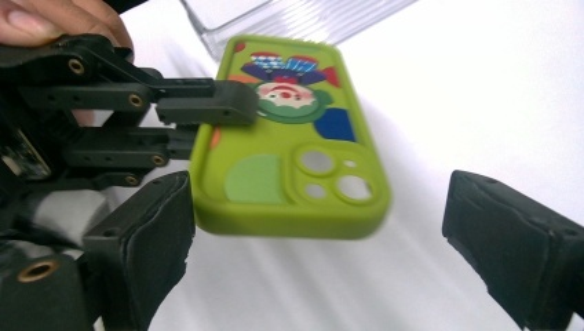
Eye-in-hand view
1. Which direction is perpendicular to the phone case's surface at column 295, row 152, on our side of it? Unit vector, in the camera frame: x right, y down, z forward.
x=0.09, y=-0.69, z=-0.72
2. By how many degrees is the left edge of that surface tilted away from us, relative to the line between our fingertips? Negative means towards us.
-5
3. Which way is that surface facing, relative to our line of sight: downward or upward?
up
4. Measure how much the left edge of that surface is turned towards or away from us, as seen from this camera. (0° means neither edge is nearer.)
towards by 8°
